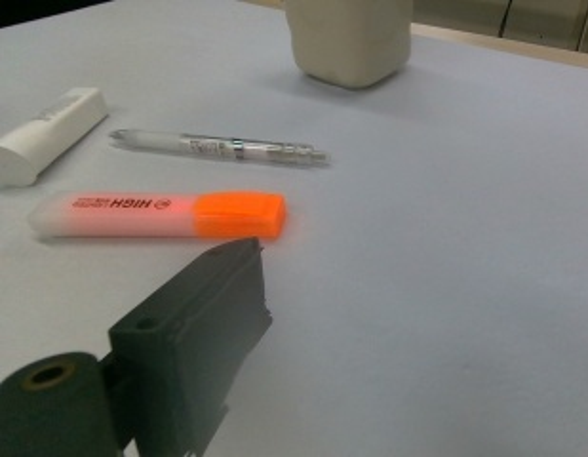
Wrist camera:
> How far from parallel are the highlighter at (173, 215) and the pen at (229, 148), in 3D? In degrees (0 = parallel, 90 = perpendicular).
10°.
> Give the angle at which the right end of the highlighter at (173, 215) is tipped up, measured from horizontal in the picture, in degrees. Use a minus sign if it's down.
0
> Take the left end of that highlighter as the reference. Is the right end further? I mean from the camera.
No.
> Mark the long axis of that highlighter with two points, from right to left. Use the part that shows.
(284, 214) and (29, 215)
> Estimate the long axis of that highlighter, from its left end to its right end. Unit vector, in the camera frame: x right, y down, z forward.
x=0.98, y=0.00, z=-0.22
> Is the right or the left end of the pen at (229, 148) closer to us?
Right.
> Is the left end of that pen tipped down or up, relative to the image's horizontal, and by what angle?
5° up.
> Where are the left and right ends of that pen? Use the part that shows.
(111, 138) and (328, 158)
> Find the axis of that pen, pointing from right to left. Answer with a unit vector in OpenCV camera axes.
x=-0.93, y=-0.11, z=0.35
